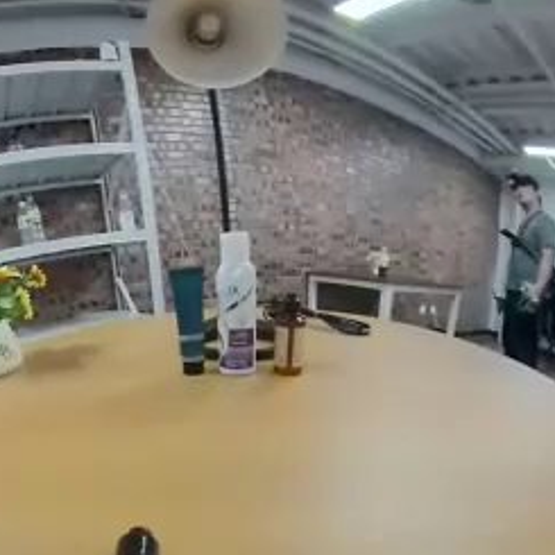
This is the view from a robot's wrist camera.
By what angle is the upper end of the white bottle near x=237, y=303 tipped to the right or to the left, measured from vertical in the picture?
1 deg left
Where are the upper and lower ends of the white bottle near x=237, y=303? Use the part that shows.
x=234, y=231 and x=237, y=372
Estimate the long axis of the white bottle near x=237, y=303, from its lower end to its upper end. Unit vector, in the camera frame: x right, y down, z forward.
(-0.01, -1.00, 0.03)
